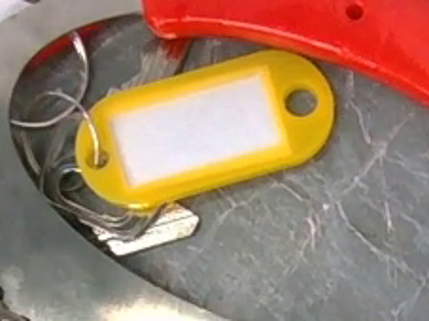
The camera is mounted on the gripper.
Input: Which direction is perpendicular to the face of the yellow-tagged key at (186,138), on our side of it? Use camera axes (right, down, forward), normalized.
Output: x=-0.17, y=-0.32, z=-0.93
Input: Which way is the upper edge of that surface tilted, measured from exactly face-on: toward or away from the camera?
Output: Away.
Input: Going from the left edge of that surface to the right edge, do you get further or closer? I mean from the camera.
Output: Closer.
